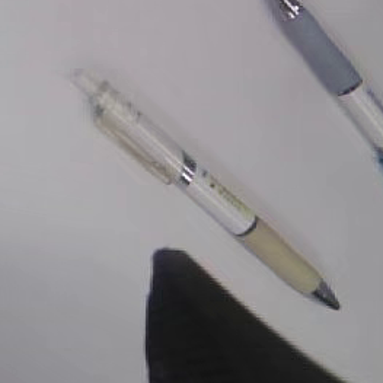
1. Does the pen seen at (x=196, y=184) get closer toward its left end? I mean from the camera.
Yes.
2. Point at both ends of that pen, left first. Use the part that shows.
(x=71, y=76) and (x=339, y=306)
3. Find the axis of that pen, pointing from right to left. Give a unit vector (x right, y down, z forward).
x=-0.69, y=-0.61, z=-0.39
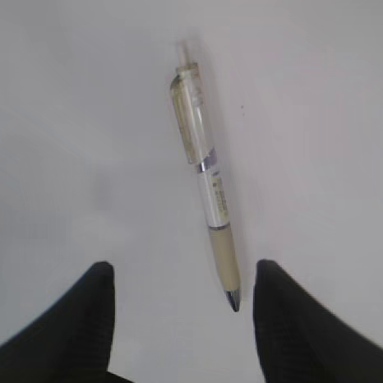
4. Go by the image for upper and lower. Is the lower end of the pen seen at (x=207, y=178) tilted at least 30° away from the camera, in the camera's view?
No.
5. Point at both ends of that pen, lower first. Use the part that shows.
(x=239, y=310) and (x=176, y=47)
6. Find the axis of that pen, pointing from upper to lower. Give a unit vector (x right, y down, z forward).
x=0.23, y=0.92, z=0.30
